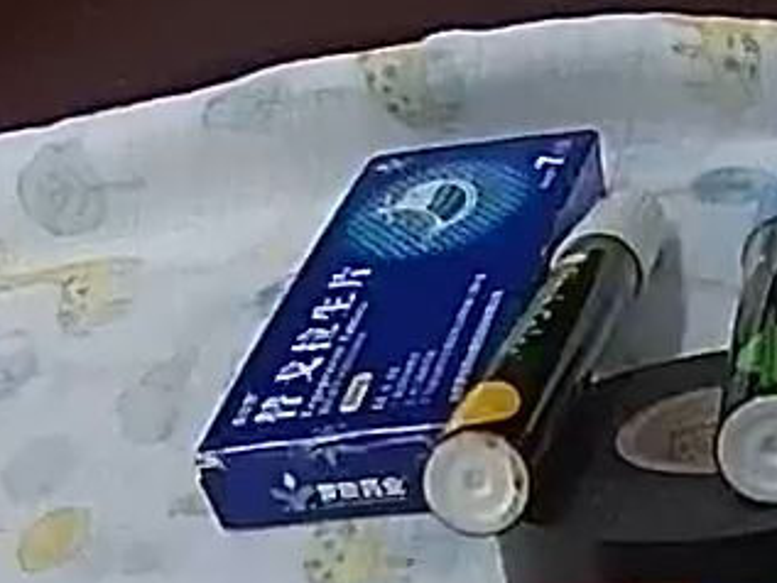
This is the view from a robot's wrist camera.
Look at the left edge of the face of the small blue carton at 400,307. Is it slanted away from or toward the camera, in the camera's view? away from the camera
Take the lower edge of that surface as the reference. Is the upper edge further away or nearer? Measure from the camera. further away
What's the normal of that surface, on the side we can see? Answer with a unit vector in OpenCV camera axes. x=-0.26, y=-0.84, z=-0.48
